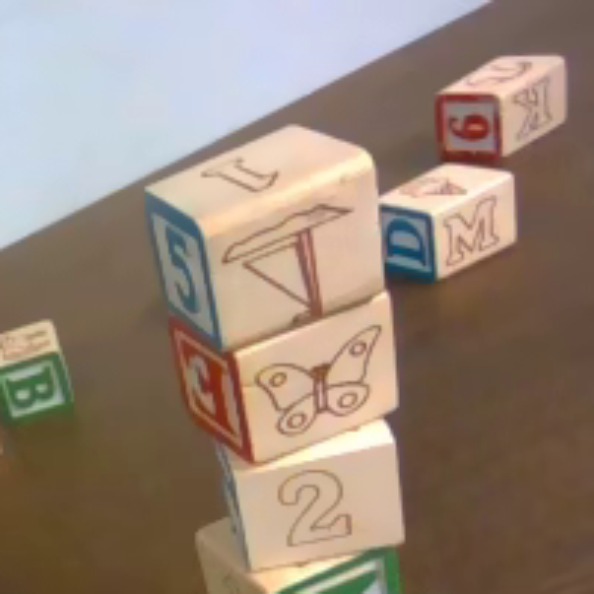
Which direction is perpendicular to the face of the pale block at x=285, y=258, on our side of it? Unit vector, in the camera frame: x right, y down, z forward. [0.47, 0.37, -0.80]
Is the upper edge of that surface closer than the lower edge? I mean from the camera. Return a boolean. true
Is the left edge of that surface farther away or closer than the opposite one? closer
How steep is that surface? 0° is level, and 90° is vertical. 89°
